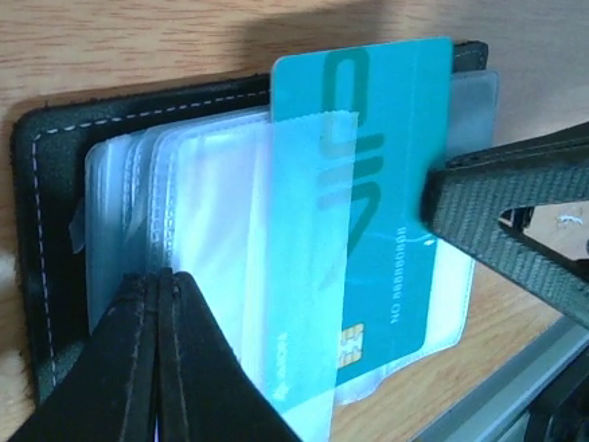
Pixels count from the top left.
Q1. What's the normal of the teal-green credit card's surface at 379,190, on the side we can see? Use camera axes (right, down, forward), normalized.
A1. (0.65, 0.35, -0.67)

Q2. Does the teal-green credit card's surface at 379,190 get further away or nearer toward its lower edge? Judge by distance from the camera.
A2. Further away

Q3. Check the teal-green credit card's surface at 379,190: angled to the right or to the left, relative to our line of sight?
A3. Right

